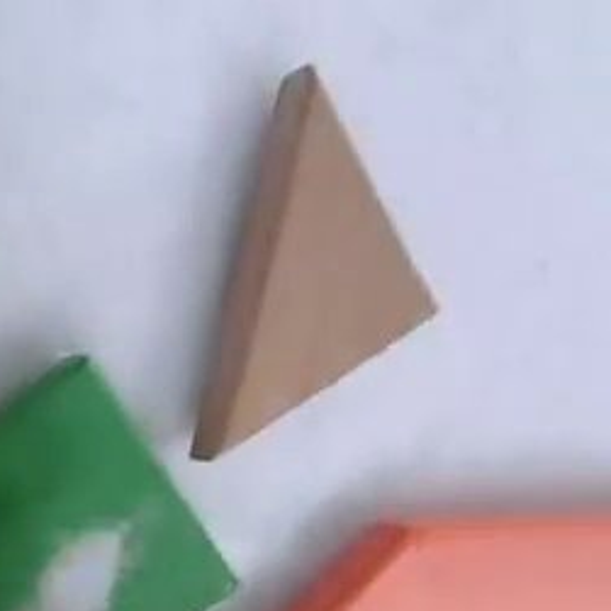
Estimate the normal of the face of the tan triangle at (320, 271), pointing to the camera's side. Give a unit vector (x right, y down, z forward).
x=0.52, y=0.01, z=-0.85
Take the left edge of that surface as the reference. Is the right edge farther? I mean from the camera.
Yes
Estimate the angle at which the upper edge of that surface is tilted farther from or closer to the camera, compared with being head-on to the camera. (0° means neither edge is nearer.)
1° farther
